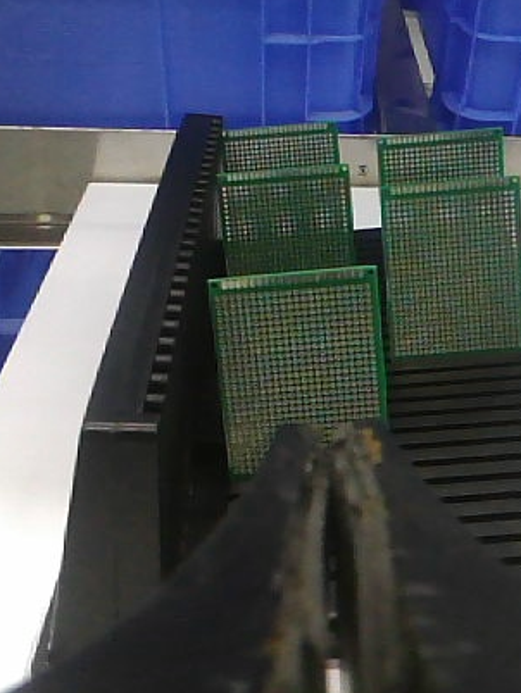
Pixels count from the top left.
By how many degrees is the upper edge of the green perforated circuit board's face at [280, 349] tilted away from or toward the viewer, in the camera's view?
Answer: 17° toward the viewer
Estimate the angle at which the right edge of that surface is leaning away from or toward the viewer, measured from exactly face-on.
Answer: 3° toward the viewer
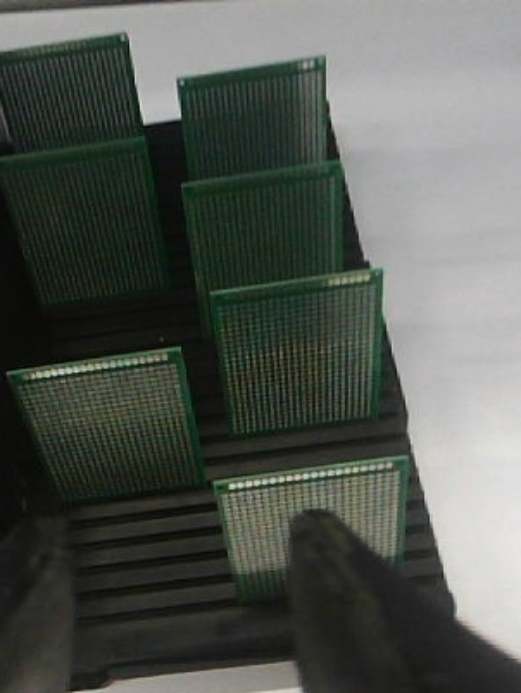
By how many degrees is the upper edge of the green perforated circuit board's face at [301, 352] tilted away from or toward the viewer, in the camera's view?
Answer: 44° toward the viewer
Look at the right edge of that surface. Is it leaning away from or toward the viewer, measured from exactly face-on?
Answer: away from the viewer
